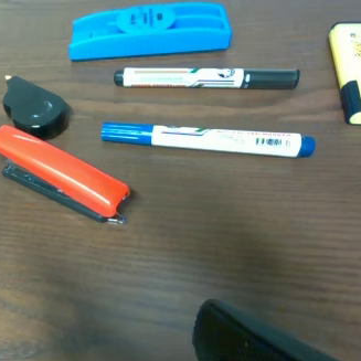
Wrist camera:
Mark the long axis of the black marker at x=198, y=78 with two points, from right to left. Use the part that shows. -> x=298, y=79 and x=114, y=77
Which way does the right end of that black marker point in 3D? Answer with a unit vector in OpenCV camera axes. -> [0.99, 0.11, 0.07]
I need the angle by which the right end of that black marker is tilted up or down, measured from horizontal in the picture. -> down by 1 degree
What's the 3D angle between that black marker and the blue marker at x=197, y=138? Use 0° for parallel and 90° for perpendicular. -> 2 degrees
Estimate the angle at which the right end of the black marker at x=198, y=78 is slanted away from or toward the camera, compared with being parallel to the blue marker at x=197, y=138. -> away from the camera by 2 degrees
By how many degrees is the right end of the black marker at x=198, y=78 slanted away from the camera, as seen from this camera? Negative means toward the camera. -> 5
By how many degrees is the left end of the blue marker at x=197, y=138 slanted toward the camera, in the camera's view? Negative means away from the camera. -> 4
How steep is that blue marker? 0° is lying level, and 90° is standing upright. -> 1 degree
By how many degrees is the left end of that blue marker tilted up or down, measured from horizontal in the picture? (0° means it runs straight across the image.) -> up by 5 degrees
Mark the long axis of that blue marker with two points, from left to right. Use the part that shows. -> x=101, y=131 and x=315, y=148
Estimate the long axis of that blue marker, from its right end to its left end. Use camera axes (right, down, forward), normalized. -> [-0.99, -0.13, -0.04]
